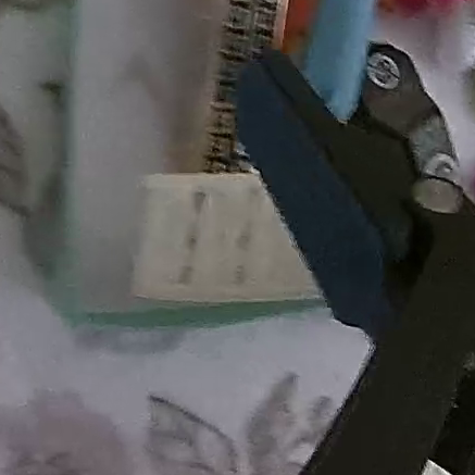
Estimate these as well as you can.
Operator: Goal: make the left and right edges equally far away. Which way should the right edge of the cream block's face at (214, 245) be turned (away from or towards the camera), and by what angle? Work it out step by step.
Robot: Normal (right, down, forward): [0.11, 0.13, -0.99]
Result: Turn it towards the camera by 5 degrees.
